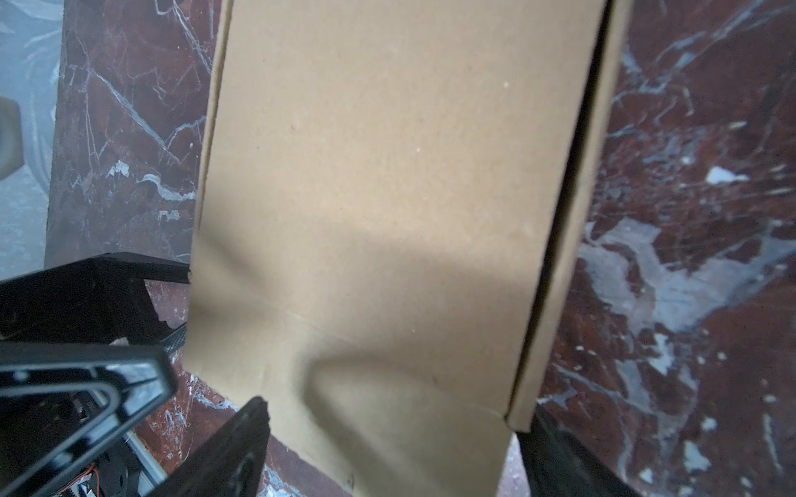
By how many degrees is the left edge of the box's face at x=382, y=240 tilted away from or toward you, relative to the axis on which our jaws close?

28° away from me.

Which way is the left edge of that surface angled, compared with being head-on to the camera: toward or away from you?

Away from me.

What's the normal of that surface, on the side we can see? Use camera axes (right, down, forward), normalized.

(-0.43, 0.01, -0.90)

